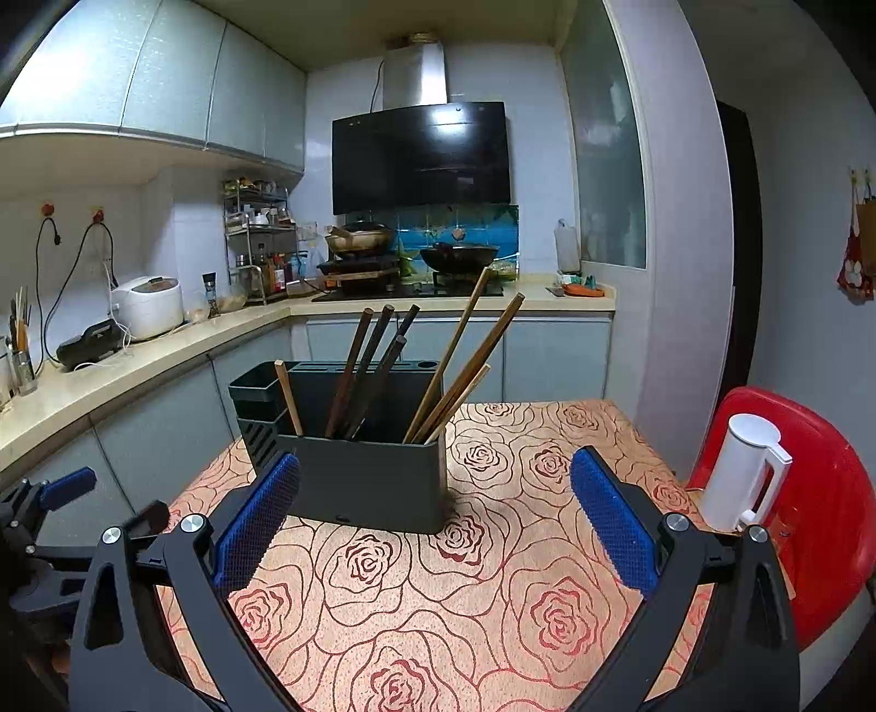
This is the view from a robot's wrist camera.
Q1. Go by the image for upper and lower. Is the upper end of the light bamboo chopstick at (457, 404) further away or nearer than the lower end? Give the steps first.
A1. Ends: upper (488, 364); lower (425, 445)
Axis, lower to upper (right, down, forward): [0.52, -0.77, -0.36]
Result: Nearer

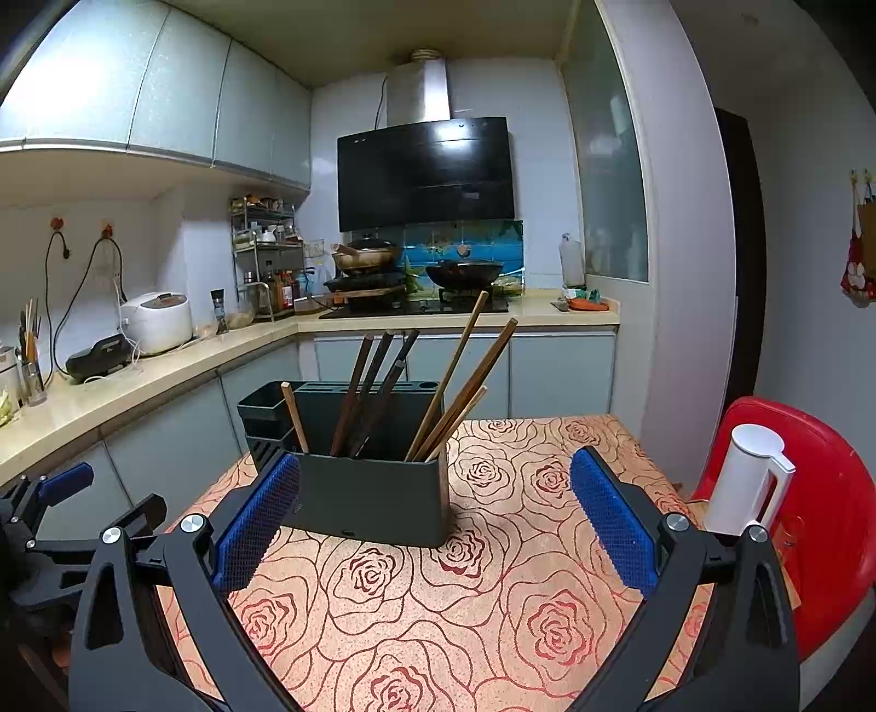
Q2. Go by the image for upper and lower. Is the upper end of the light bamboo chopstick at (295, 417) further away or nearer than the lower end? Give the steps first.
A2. Ends: upper (284, 381); lower (307, 454)
Axis, lower to upper (right, down, forward): [0.10, -0.77, -0.63]
Result: Nearer

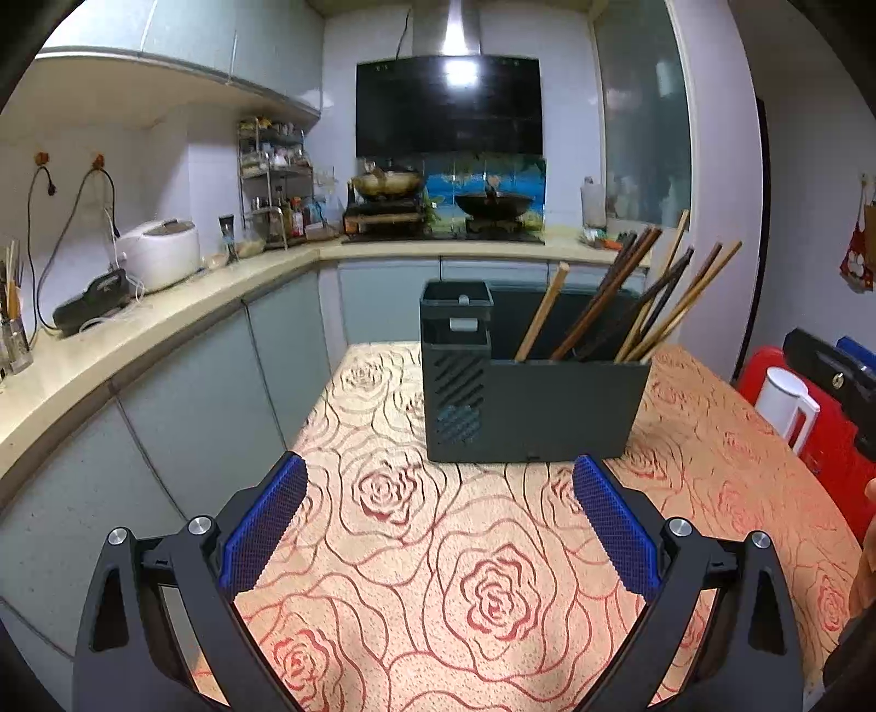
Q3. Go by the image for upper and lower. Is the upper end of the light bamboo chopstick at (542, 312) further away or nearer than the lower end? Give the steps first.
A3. Ends: upper (566, 263); lower (517, 362)
Axis, lower to upper (right, down, forward): [0.16, -0.65, -0.74]
Result: Nearer

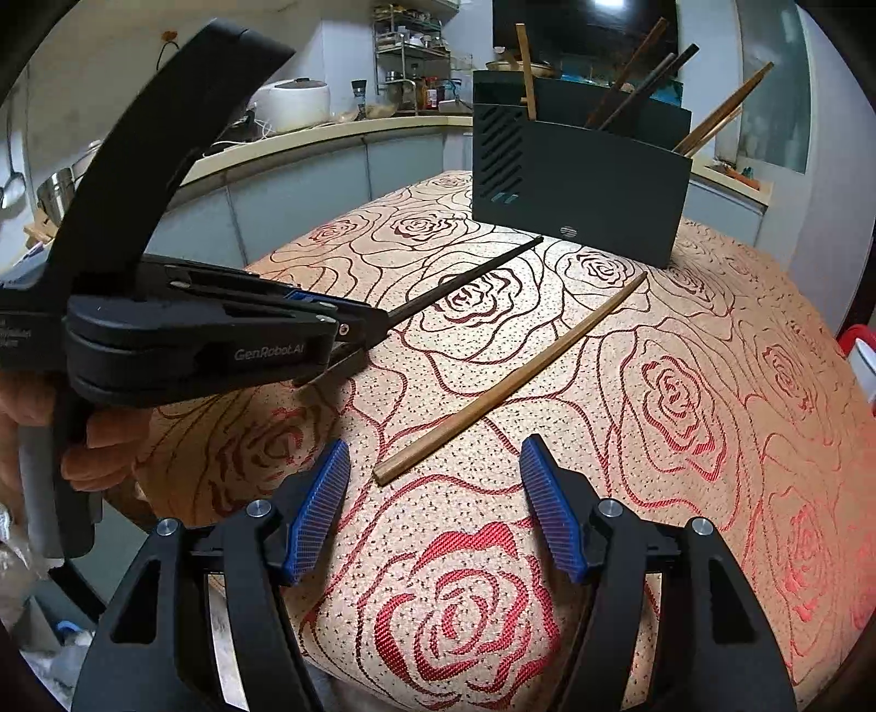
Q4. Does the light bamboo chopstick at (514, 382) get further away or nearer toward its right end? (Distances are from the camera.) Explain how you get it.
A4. Ends: right (646, 275); left (374, 479)
Axis, left to right (right, down, forward): [0.76, -0.43, 0.48]
Result: Further away

